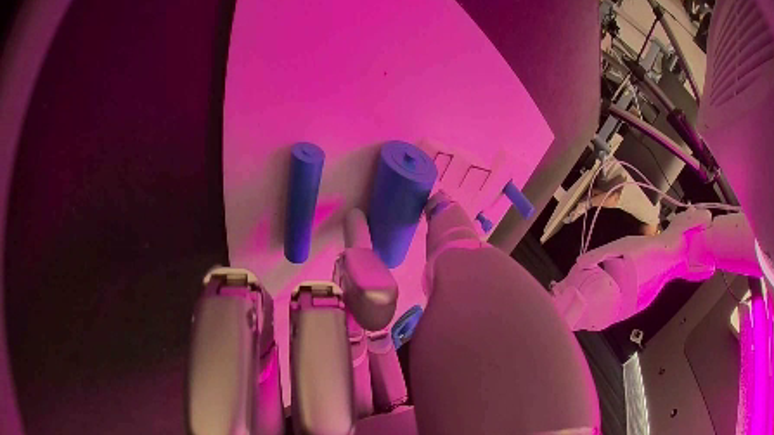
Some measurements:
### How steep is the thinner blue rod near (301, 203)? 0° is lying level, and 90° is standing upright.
1°

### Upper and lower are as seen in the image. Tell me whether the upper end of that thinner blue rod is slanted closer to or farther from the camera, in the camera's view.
closer to the camera

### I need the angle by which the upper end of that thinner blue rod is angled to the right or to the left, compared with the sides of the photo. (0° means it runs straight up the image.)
to the right by 7°

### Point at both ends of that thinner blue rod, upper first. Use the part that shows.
(310, 143) and (295, 262)

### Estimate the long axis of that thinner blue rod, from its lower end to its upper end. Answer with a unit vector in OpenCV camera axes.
[0.34, -0.78, -0.53]

